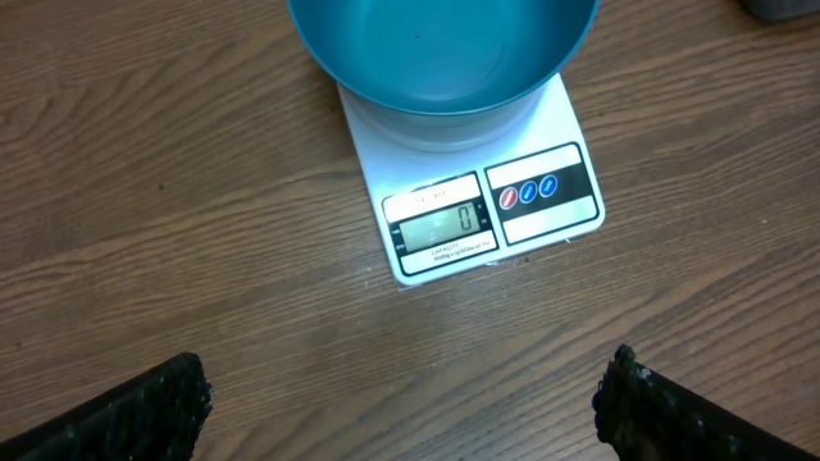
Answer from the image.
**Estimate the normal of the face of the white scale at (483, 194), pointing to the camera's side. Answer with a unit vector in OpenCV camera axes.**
(0.00, -0.03, -1.00)

